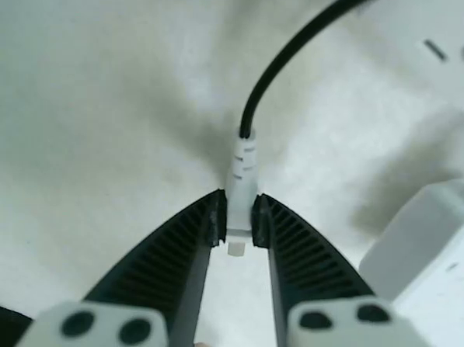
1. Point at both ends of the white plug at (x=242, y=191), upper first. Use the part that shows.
(x=249, y=130) and (x=235, y=255)
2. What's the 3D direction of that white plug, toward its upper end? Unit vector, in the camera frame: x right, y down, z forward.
[0.07, -0.83, -0.56]
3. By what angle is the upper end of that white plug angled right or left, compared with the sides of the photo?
7° right
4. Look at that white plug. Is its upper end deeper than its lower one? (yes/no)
no
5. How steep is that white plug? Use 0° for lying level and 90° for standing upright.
6°
